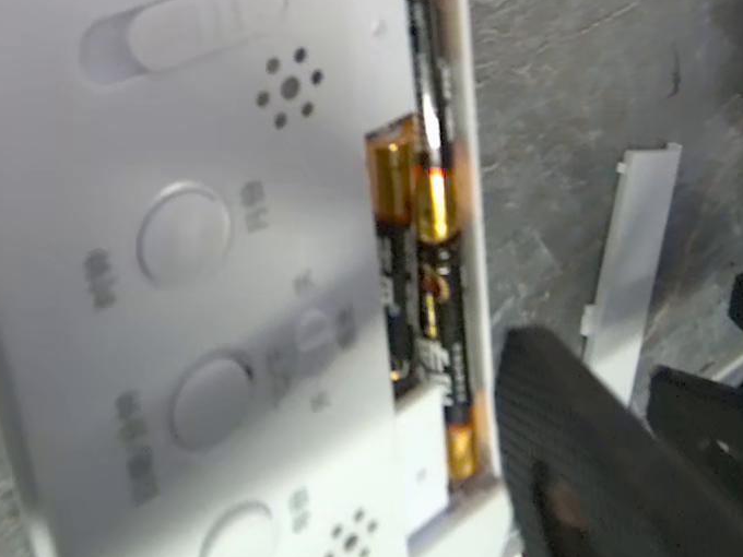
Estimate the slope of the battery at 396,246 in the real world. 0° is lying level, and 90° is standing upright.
3 deg
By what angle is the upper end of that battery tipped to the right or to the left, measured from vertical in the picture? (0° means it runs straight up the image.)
Left by 3 deg
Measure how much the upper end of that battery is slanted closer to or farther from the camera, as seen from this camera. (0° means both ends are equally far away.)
Closer by 39 deg
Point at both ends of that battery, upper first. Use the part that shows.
389,117 and 404,391
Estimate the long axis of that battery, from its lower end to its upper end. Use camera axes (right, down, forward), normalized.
[-0.02, -0.77, -0.64]
